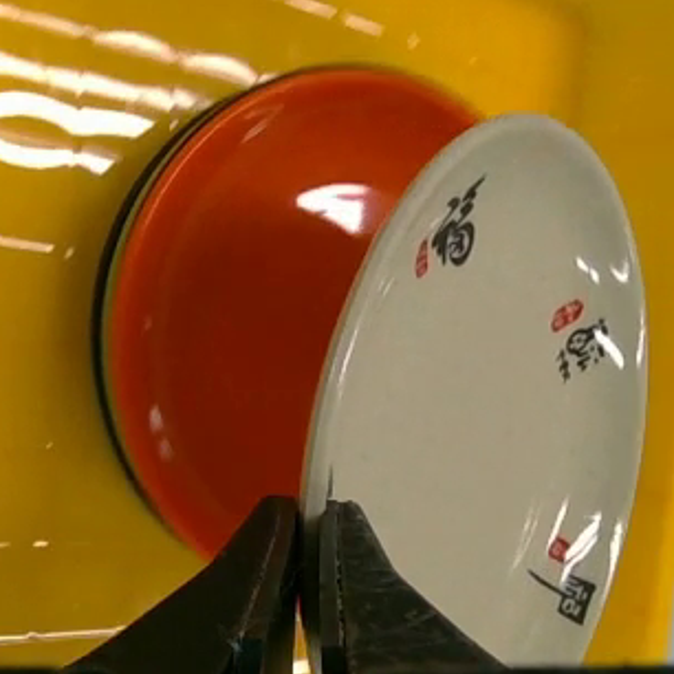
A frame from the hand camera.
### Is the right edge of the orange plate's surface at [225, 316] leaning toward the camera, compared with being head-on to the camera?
No

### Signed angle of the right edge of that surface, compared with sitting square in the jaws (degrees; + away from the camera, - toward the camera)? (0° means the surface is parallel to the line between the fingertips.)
38

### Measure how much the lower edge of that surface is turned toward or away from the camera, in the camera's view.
Away from the camera by 4 degrees

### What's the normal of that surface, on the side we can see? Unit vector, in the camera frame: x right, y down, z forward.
(0.61, 0.08, -0.79)

